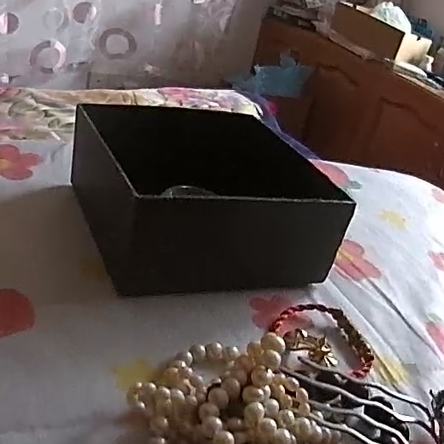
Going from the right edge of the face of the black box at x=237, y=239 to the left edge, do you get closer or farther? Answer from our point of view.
Closer
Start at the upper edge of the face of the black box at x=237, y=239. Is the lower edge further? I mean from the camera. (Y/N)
Y
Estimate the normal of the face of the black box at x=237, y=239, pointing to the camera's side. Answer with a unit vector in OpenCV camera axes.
[0.40, 0.53, -0.75]
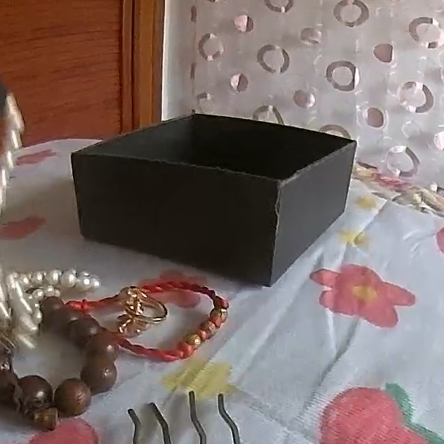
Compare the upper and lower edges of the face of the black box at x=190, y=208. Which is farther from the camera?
Lower
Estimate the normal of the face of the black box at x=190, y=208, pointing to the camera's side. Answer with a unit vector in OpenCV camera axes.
[-0.49, 0.35, -0.80]
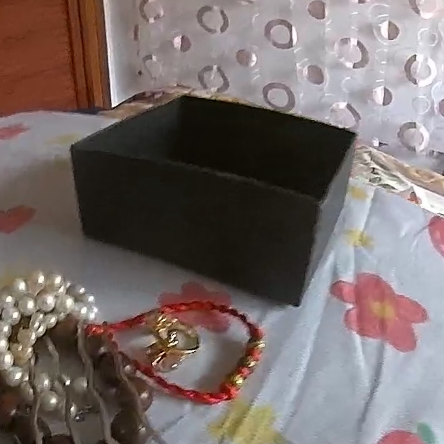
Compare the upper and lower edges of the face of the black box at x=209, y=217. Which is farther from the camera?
Lower
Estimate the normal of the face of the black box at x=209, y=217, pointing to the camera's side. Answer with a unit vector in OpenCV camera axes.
[-0.40, 0.43, -0.81]
